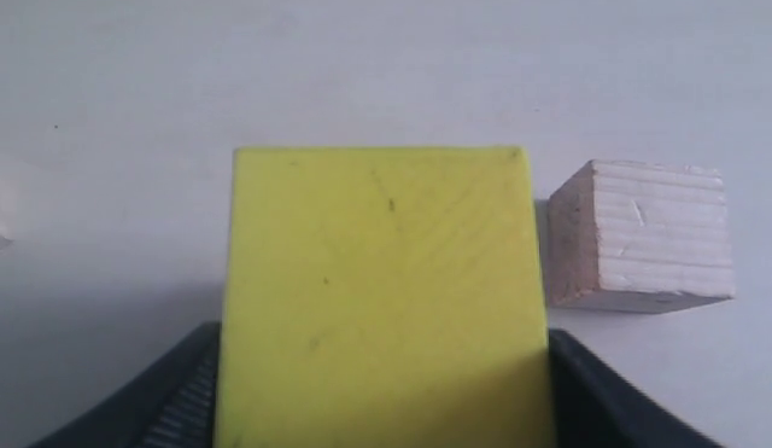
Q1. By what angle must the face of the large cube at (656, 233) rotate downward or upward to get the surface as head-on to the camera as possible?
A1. turn it down by 15°

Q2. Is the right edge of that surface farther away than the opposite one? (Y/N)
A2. Y

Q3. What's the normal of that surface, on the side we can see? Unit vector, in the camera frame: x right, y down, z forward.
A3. [0.08, -0.24, -0.97]

